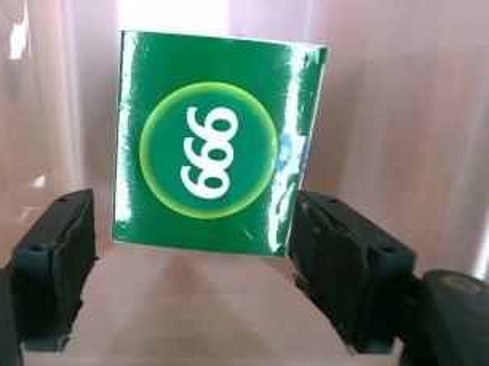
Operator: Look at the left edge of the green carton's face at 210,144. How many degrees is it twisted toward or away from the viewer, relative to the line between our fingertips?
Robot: away by 4°
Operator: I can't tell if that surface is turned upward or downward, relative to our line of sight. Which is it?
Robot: down
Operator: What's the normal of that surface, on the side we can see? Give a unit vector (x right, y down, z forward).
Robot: x=0.16, y=0.25, z=-0.95
